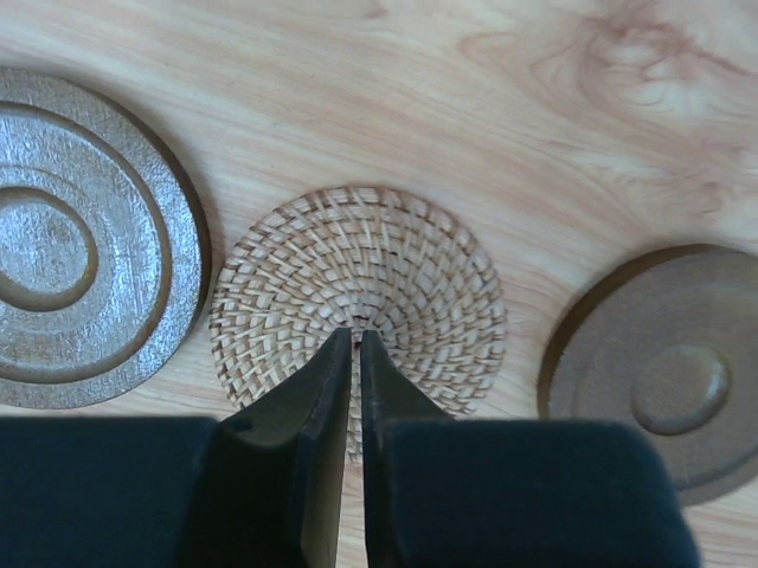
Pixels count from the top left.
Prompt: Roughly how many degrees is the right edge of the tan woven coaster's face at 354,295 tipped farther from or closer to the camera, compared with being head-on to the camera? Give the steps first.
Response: Normal (right, down, forward): (0.07, 0.29, -0.95)
Result: Farther by 1 degree

